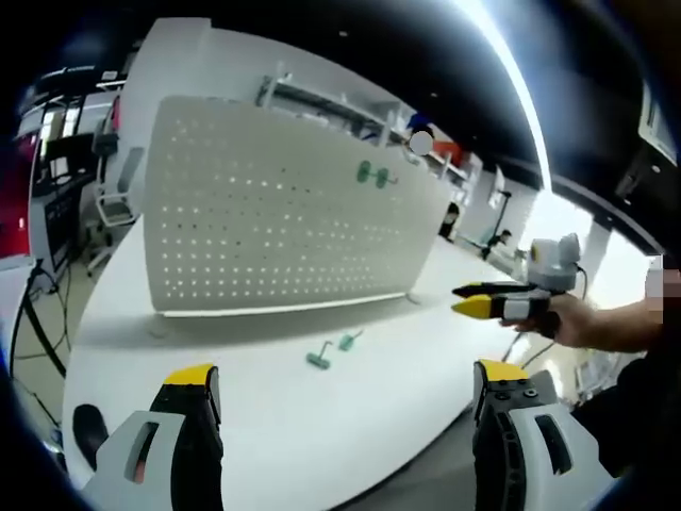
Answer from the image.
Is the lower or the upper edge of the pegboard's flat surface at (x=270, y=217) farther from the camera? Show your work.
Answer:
Normal (right, down, forward): x=0.51, y=0.46, z=-0.73
Result: lower
